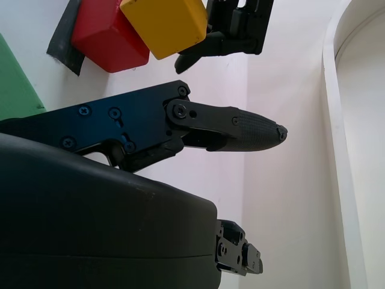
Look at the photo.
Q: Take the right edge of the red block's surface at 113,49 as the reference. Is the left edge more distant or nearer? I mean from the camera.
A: more distant
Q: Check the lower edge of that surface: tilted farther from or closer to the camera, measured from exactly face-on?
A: farther
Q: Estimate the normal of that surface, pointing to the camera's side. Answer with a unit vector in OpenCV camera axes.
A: (-0.11, 0.95, -0.29)
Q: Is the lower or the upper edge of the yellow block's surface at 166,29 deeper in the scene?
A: lower
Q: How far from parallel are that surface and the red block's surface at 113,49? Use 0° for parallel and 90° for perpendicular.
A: 20°
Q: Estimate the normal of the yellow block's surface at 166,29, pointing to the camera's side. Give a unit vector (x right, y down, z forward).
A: (-0.06, 0.80, -0.59)
